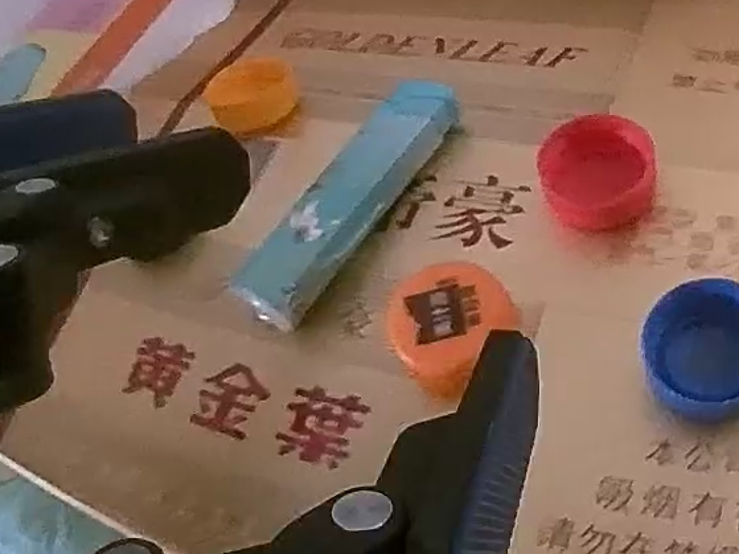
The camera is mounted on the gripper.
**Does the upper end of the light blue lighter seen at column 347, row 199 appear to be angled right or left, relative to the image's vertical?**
right

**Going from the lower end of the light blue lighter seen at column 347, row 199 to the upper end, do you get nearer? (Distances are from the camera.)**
no

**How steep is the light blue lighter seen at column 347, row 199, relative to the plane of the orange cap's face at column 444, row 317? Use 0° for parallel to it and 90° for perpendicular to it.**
4 degrees

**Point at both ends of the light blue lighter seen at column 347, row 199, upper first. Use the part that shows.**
column 445, row 85 and column 253, row 316

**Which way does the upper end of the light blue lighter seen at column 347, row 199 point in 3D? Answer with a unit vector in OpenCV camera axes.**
[0.59, -0.76, 0.28]

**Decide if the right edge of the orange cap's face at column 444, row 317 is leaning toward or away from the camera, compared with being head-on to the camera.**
toward

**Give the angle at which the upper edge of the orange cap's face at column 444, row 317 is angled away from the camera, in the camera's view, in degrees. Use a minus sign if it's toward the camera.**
27

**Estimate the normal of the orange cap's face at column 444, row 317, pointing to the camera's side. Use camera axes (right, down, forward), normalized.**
[-0.36, -0.48, -0.80]

